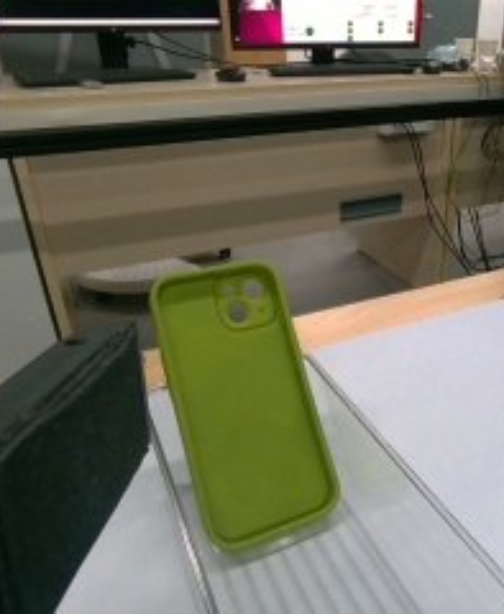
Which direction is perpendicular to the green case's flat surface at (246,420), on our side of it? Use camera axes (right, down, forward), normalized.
[0.17, -0.27, -0.95]
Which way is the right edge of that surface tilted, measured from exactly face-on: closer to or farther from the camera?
Farther.
